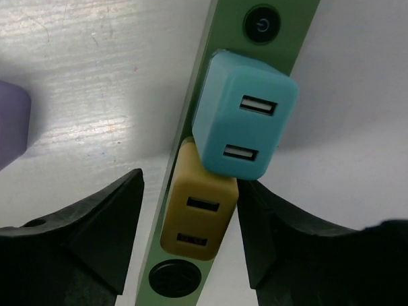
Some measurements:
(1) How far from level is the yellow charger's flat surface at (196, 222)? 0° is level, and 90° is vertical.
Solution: 6°
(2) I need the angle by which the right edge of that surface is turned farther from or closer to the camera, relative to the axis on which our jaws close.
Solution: 1° closer
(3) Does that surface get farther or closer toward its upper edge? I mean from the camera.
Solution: closer
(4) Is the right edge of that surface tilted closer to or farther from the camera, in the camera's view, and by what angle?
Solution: 3° closer
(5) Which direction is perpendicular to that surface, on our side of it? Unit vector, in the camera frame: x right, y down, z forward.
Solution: [-0.01, 0.42, -0.91]
